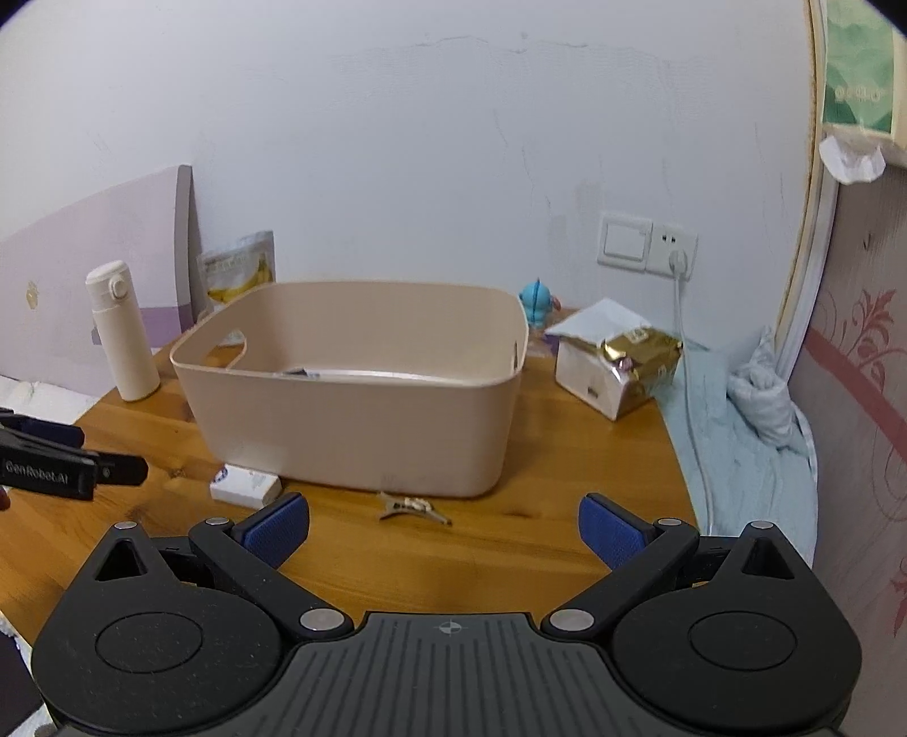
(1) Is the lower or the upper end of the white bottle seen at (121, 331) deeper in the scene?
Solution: Lower.
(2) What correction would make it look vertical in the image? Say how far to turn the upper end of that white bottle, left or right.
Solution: Turn it 17 degrees right.
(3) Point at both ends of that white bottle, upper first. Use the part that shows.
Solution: (103, 264) and (144, 397)
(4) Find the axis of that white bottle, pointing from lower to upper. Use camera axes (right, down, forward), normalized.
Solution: x=0.05, y=-0.85, z=-0.53
